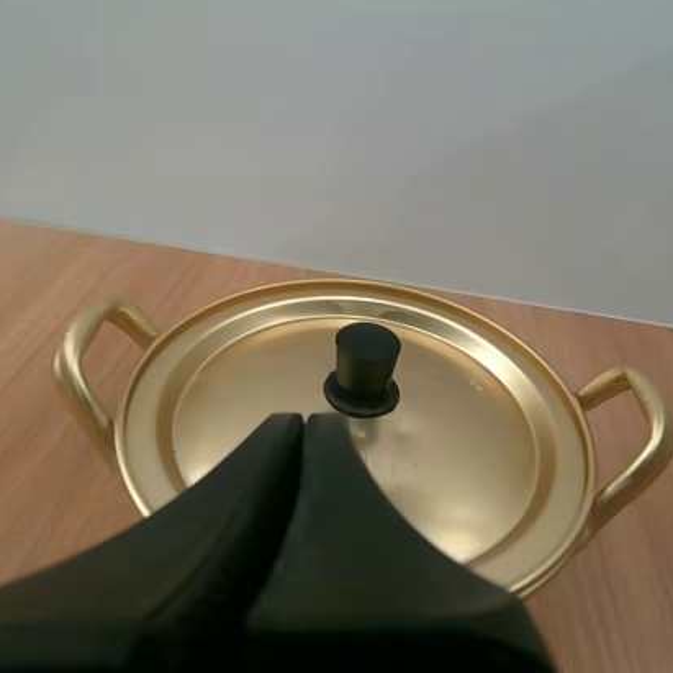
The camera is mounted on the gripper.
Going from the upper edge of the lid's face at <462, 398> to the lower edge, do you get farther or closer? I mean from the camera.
closer

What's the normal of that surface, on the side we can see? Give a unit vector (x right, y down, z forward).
x=0.04, y=-0.82, z=-0.57

